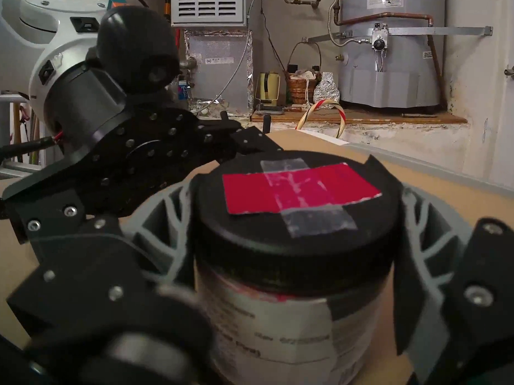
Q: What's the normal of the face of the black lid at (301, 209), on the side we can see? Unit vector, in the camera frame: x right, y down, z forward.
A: (-0.01, -0.77, -0.64)
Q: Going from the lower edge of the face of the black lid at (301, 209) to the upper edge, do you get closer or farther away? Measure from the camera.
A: Farther away.
